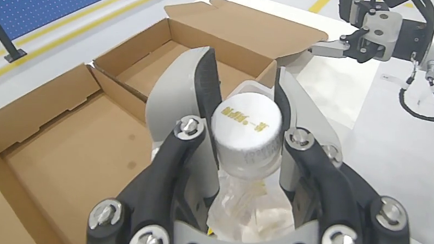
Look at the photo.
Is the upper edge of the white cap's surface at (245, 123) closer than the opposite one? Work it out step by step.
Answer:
Normal (right, down, forward): x=-0.17, y=-0.60, z=-0.78
Result: No.
